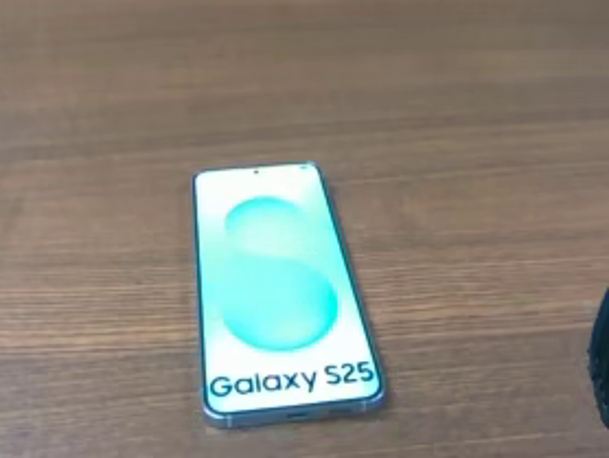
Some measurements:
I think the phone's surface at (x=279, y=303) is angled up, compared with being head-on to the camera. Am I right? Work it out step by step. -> Normal (right, down, forward): [0.01, -0.72, -0.69]
Result: yes
